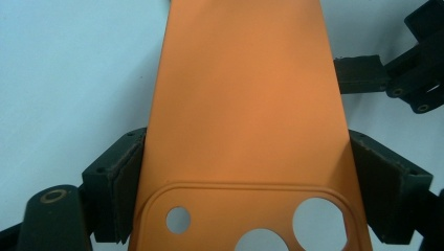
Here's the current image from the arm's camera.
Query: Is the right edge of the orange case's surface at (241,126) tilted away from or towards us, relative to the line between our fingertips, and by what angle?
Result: 0°
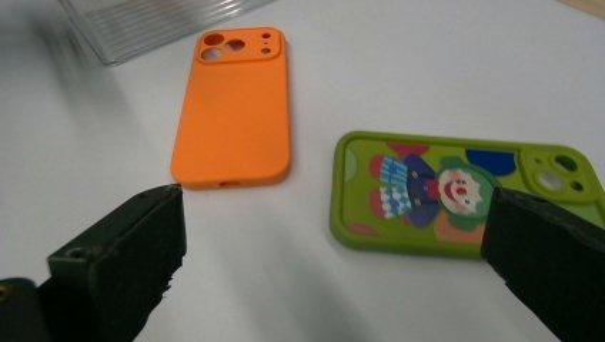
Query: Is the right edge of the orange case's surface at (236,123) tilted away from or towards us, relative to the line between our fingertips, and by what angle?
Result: 3° towards
